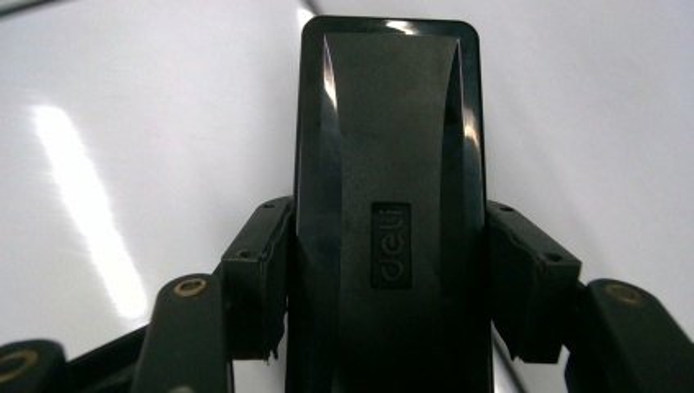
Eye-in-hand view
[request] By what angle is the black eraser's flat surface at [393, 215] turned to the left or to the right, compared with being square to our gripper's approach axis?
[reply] To the right by 1 degree.
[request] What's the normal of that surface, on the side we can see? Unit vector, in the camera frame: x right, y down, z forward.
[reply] x=0.03, y=-0.15, z=-0.99
